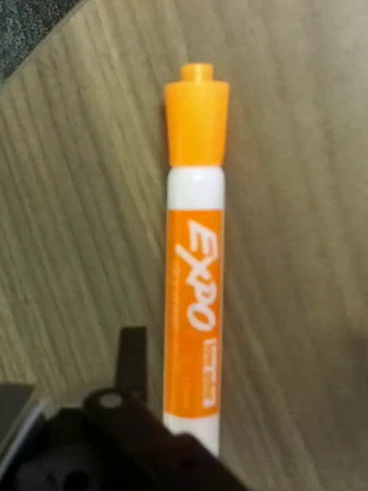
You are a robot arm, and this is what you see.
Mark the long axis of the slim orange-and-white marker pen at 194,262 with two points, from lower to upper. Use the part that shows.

193,453 and 195,63

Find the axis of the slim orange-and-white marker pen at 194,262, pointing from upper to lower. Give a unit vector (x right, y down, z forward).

(0.00, 1.00, 0.05)

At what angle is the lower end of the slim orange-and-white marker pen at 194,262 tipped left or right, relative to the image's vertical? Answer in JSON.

{"direction": "none", "degrees": 0}

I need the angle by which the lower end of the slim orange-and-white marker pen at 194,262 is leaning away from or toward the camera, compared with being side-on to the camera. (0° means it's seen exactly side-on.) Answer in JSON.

{"direction": "away", "degrees": 5}

